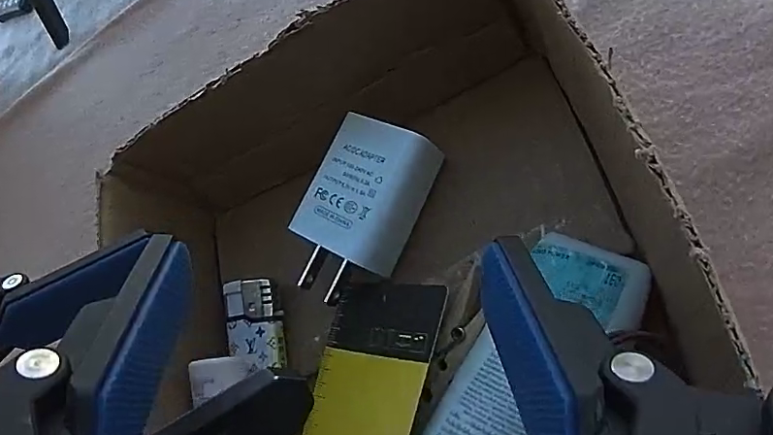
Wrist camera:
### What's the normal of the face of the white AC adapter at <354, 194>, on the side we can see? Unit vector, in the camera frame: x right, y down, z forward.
(-0.45, -0.28, -0.85)

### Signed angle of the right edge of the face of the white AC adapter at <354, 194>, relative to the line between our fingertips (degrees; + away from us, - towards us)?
-32

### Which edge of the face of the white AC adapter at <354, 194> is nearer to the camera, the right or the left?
Right

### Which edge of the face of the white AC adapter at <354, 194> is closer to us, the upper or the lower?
Lower

